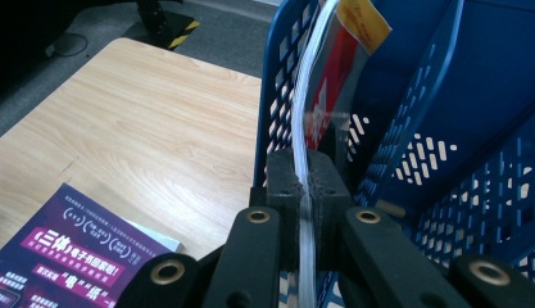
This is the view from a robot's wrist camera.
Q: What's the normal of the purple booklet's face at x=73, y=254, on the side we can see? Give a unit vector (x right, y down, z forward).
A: x=-0.04, y=-0.49, z=-0.87
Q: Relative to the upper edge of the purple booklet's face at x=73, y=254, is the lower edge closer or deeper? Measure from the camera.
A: Closer
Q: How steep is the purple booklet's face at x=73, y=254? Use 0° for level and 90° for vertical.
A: 2 degrees
